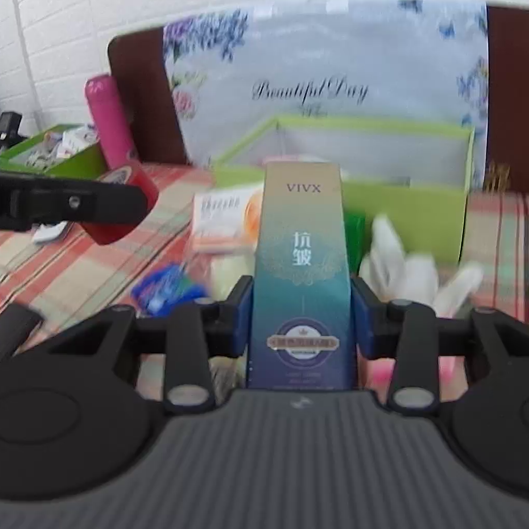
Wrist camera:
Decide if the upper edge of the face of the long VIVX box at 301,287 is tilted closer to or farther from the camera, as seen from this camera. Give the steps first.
Normal (right, down, forward): [-0.05, -0.58, -0.82]
Result: farther
